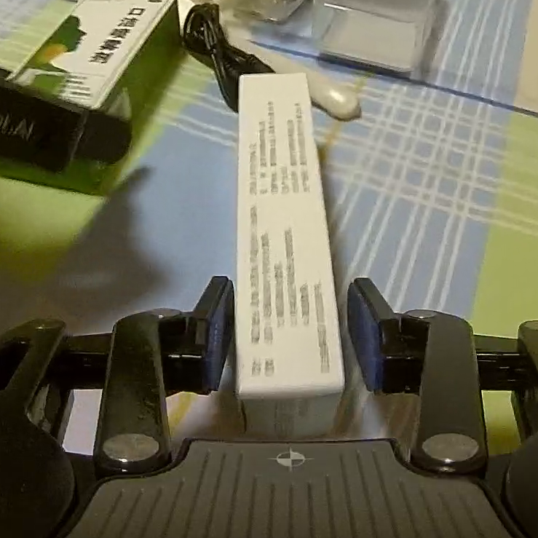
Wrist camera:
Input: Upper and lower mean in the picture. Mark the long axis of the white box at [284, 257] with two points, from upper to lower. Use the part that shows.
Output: [276, 74] and [294, 439]
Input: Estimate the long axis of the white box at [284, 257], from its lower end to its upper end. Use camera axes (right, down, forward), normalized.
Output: (-0.02, -0.85, 0.52)
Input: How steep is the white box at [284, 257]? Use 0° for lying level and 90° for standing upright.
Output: 1 degree
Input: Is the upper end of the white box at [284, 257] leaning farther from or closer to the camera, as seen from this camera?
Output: farther
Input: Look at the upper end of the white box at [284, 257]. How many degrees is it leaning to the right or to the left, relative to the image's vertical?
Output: left by 3 degrees
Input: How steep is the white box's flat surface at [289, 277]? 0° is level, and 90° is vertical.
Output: 1 degree
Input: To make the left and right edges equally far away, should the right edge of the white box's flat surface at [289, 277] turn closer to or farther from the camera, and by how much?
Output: turn it farther from the camera by 1 degree
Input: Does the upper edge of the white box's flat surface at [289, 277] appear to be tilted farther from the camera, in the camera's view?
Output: yes
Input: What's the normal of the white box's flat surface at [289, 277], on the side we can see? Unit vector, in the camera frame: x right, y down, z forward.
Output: (-0.05, -0.52, -0.85)
